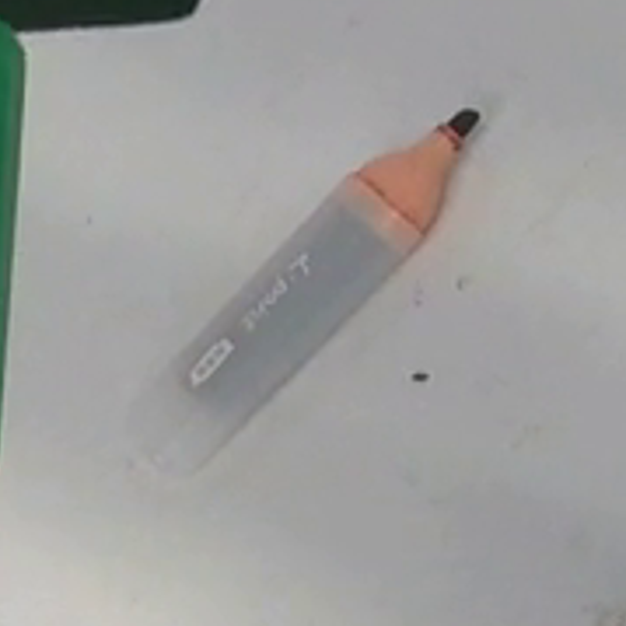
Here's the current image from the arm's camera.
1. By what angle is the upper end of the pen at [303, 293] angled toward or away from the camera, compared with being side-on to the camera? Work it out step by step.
Ends: upper [471, 108]; lower [150, 461]
Axis, lower to upper (right, down, forward): [0.67, -0.75, -0.05]
Result: Toward the camera by 2 degrees.
